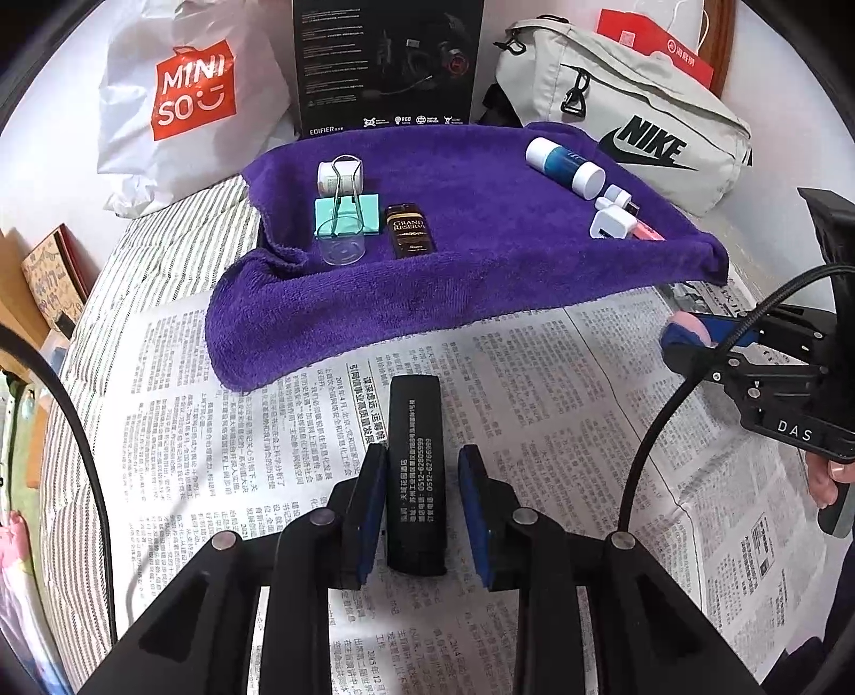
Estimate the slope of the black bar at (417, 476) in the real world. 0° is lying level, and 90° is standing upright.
1 degree.

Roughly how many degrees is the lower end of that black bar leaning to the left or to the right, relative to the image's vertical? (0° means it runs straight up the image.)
0 degrees.

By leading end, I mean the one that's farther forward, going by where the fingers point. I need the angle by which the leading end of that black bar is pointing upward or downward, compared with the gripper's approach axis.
Up by 43 degrees.

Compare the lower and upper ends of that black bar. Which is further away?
Upper.

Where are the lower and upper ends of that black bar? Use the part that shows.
(416, 576) and (418, 375)

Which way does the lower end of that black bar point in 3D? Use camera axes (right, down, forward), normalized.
[0.01, 0.81, -0.58]

